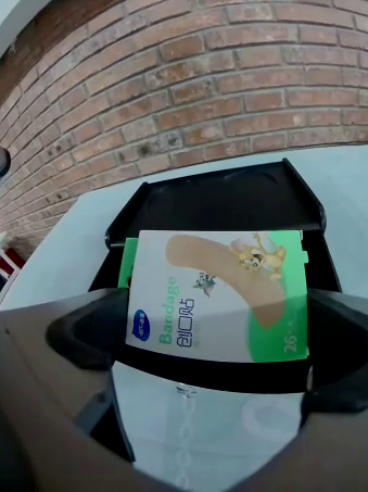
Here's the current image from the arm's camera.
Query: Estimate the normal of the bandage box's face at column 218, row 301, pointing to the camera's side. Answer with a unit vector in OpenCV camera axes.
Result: [-0.27, -0.28, -0.92]
